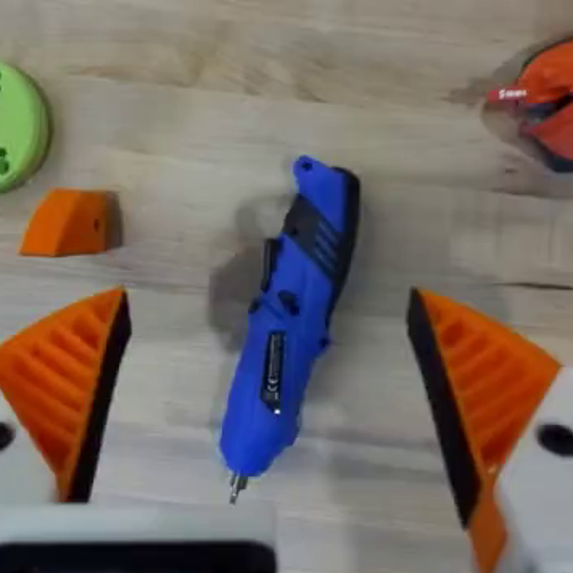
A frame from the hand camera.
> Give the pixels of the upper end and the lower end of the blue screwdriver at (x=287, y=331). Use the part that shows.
(x=337, y=165) and (x=235, y=503)
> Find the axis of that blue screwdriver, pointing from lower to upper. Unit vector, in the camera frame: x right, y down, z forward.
(0.29, -0.96, -0.04)
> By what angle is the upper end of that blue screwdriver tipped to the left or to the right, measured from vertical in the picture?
17 deg to the right
